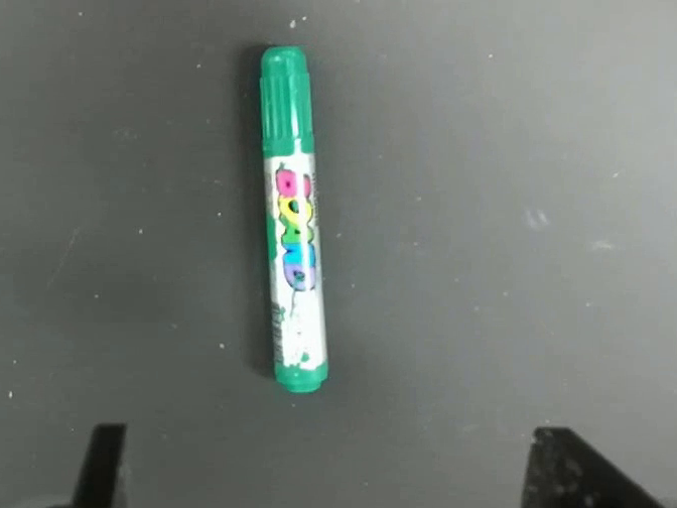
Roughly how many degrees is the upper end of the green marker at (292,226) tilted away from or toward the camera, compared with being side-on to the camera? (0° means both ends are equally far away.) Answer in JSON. {"direction": "toward", "degrees": 10}
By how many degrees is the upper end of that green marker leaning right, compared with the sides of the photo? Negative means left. -4
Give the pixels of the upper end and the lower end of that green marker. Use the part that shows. (280,46) and (303,392)
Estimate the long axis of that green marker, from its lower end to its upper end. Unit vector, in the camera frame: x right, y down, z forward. x=-0.06, y=-0.98, z=-0.21
